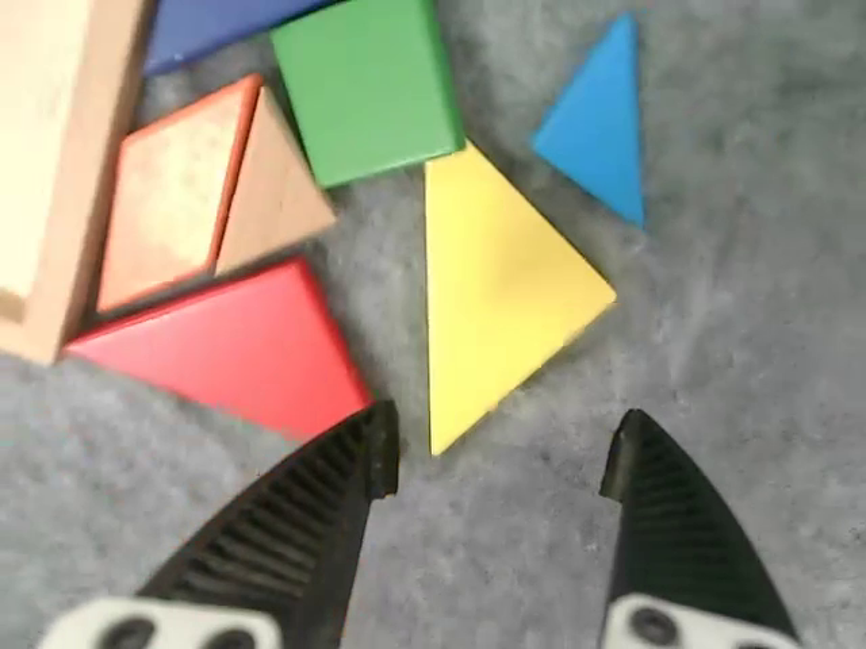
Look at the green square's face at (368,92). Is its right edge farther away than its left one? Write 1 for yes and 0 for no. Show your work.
Normal (right, down, forward): (-0.16, 0.35, -0.92)
Result: 0
